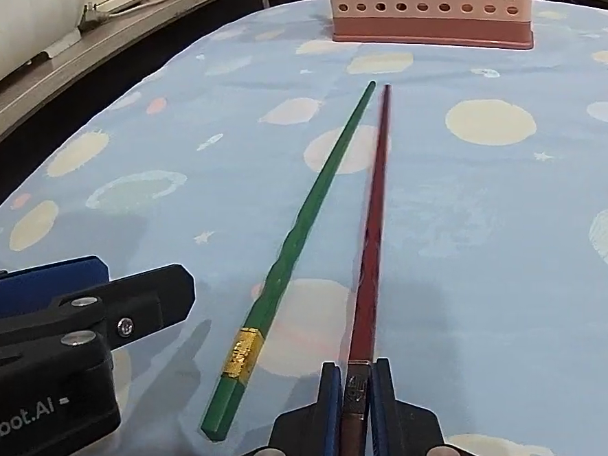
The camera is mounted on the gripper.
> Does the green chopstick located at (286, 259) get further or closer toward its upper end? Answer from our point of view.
Further
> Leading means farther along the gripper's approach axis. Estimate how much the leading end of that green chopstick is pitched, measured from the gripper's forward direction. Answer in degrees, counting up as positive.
35
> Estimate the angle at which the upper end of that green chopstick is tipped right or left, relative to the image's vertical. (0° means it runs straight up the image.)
Right by 25°
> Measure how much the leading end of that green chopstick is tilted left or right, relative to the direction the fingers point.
Right by 16°
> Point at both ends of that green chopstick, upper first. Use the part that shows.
(374, 82) and (209, 439)
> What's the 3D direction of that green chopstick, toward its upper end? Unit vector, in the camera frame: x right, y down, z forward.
x=0.31, y=-0.67, z=0.67
